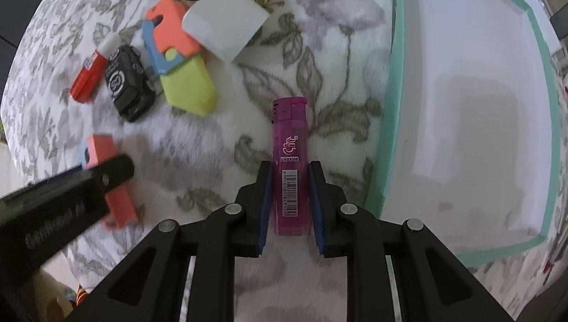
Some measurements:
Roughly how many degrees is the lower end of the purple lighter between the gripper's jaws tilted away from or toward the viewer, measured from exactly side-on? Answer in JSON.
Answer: {"direction": "toward", "degrees": 3}
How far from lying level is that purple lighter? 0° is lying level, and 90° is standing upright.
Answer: 3°
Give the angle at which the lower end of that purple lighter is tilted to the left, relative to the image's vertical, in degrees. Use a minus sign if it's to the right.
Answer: -2
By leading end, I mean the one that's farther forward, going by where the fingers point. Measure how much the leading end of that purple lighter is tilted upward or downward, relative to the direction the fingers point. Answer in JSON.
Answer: {"direction": "up", "degrees": 58}
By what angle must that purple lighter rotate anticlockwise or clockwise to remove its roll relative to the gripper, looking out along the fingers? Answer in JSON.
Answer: {"turn": "clockwise", "degrees": 2}
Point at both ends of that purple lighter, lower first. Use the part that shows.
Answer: (292,236) and (287,96)
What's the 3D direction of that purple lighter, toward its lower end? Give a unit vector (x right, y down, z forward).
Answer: x=0.03, y=1.00, z=-0.07
